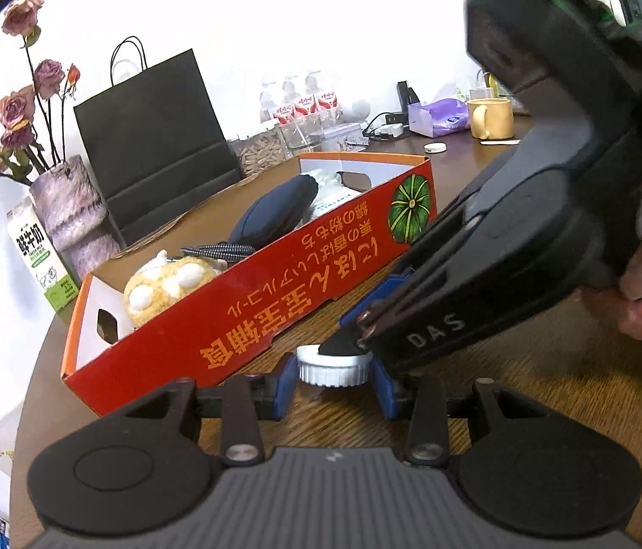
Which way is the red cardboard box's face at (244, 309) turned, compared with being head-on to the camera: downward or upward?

Downward

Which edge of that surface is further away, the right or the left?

The right edge

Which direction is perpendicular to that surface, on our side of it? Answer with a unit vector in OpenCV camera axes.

(0.58, 0.34, -0.74)

